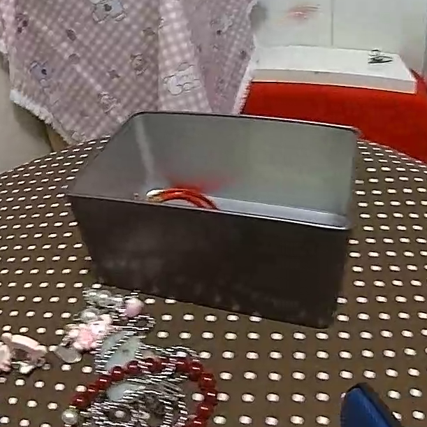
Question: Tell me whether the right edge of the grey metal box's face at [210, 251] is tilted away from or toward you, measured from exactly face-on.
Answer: toward me

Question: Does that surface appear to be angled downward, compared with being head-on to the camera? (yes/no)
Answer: yes

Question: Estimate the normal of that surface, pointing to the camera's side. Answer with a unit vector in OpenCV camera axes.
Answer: [-0.29, 0.61, -0.73]

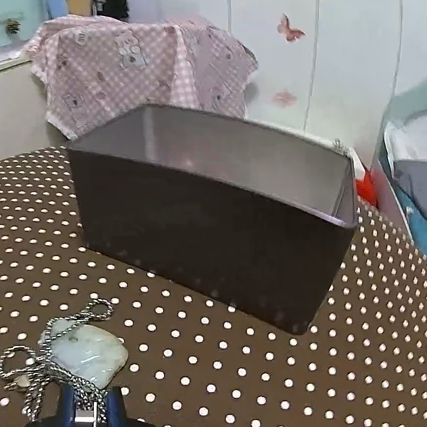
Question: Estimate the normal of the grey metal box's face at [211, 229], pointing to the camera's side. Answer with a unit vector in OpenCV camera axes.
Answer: [-0.34, 0.48, -0.81]

